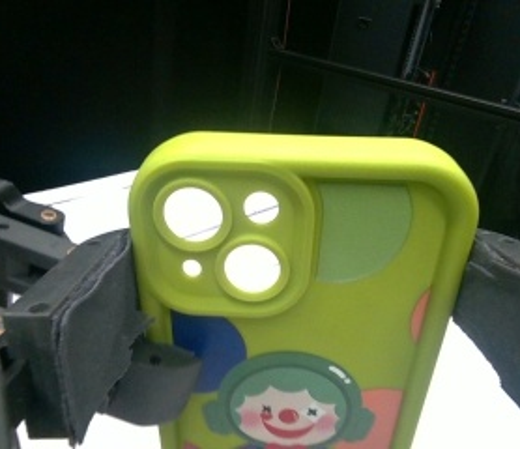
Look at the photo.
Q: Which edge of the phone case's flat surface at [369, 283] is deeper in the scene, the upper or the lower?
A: lower
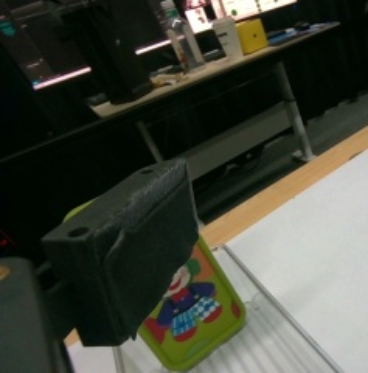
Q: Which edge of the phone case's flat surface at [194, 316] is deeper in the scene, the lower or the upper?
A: lower
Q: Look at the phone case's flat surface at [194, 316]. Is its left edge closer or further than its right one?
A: closer
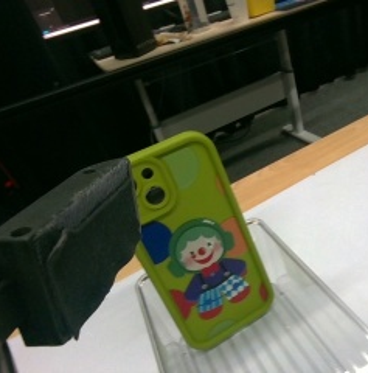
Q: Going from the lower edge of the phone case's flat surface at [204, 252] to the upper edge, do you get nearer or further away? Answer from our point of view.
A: nearer
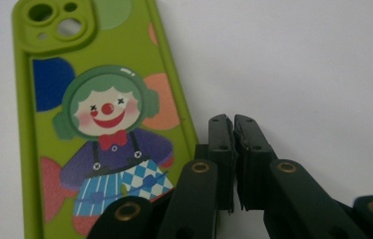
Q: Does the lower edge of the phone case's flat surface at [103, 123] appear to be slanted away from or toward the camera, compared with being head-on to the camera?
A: toward
